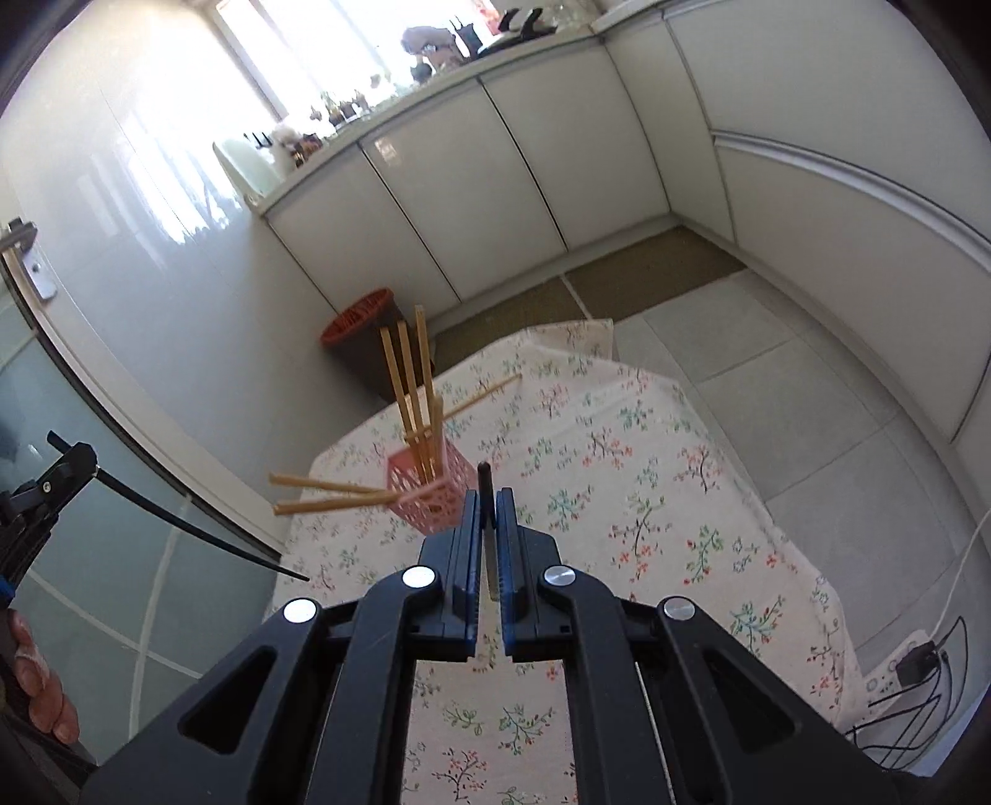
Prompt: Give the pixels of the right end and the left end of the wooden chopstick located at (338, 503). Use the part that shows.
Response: (405, 495) and (273, 510)

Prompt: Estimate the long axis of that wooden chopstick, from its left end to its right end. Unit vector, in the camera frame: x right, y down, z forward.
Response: x=0.67, y=0.04, z=0.74

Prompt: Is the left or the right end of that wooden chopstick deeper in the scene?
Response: right

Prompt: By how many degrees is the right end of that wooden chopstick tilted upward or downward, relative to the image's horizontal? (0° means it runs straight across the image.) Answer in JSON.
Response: {"direction": "up", "degrees": 6}

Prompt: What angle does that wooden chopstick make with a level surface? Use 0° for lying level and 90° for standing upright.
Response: 51°

